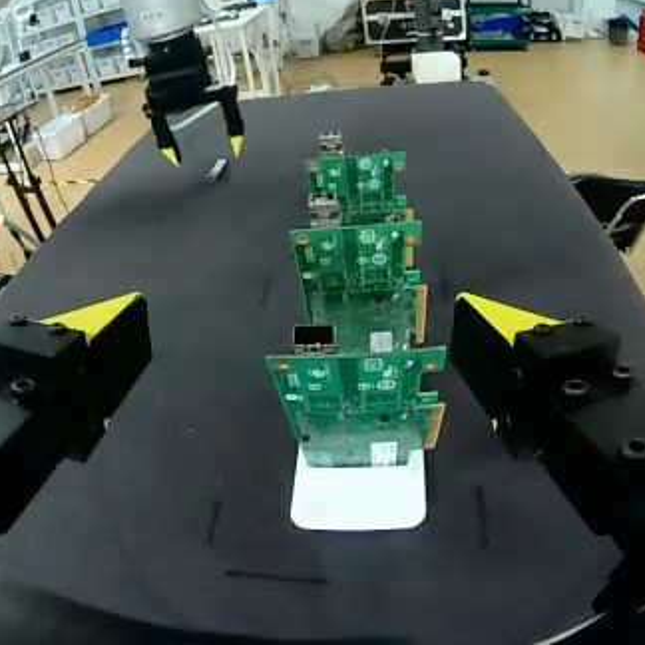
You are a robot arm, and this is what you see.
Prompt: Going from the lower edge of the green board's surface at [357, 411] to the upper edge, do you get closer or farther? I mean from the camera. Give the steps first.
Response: Normal (right, down, forward): x=-0.06, y=0.76, z=-0.65
Result: closer

